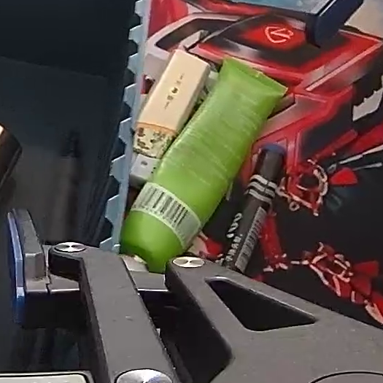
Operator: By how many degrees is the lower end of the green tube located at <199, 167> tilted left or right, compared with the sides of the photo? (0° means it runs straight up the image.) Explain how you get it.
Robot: Ends: lower <136, 263>; upper <257, 69>
Result: Left by 32 degrees
